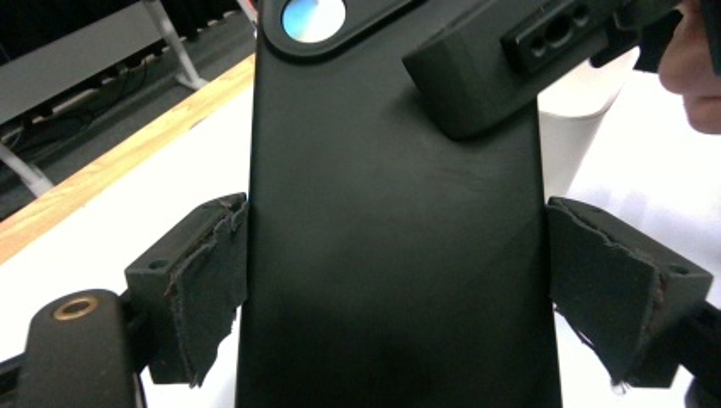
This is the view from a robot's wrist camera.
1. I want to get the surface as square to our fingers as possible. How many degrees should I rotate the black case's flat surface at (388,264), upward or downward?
Turn it 22° down.
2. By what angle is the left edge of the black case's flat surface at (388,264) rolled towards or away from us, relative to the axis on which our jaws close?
5° away.
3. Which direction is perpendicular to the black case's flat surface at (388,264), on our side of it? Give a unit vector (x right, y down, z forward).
[-0.08, -0.08, -0.99]
